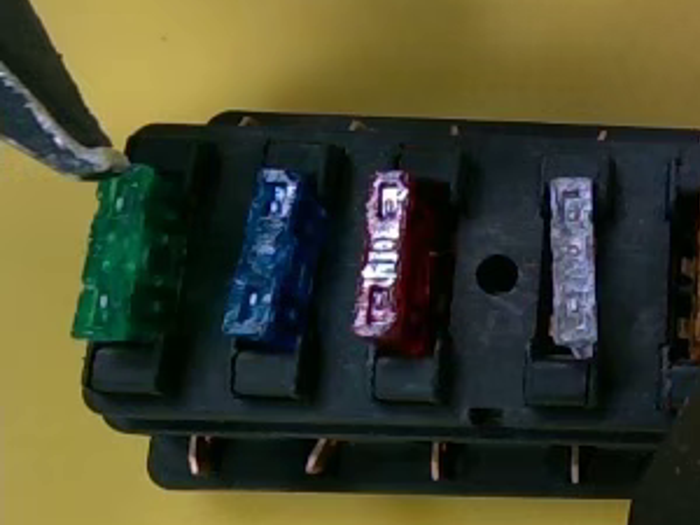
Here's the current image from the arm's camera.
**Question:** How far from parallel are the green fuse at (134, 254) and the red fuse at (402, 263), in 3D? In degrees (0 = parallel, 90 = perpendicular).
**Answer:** 3°

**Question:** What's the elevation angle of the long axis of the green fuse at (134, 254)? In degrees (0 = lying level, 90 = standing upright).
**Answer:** 1°

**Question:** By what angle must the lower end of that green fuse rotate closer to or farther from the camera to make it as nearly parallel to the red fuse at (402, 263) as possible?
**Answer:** turn it closer to the camera by 3°

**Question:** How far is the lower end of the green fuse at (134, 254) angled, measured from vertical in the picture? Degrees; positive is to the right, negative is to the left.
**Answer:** -9

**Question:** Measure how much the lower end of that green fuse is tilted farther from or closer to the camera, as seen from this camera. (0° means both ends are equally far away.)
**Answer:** closer to the camera by 10°

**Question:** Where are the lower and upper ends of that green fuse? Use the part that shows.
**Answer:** (120, 343) and (148, 166)

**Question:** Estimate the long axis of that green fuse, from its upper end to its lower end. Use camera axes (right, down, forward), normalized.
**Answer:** x=-0.08, y=0.98, z=-0.19

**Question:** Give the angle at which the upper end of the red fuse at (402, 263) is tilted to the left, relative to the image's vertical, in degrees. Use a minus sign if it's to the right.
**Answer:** -4

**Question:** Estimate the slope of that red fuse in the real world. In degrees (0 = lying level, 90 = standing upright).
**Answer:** 2°

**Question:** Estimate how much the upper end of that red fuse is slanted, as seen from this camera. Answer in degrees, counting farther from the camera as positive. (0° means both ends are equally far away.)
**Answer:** 14

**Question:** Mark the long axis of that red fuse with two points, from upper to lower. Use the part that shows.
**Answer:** (409, 171) and (396, 356)

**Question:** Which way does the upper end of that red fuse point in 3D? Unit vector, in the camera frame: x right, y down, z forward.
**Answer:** x=0.07, y=-0.97, z=0.24

